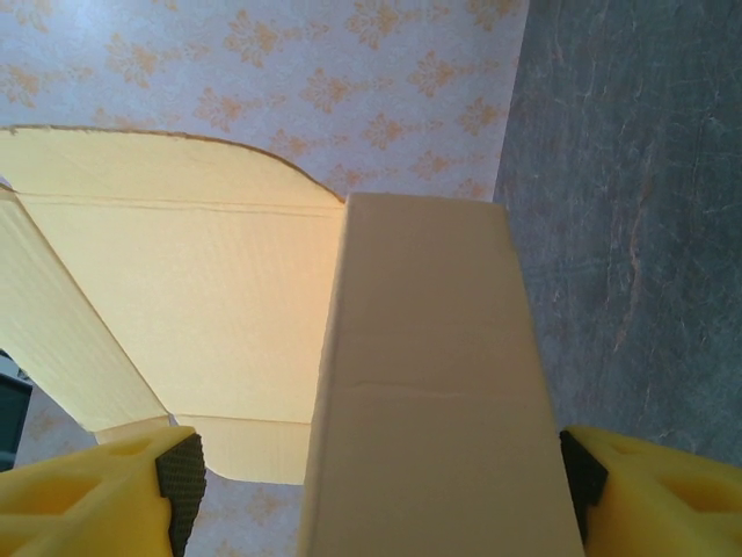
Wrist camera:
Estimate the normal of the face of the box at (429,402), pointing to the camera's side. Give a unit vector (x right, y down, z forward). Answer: [0.04, -0.66, -0.75]
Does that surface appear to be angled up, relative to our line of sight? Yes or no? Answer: yes
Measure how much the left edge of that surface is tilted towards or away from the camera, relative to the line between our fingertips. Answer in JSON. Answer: {"direction": "towards", "degrees": 3}
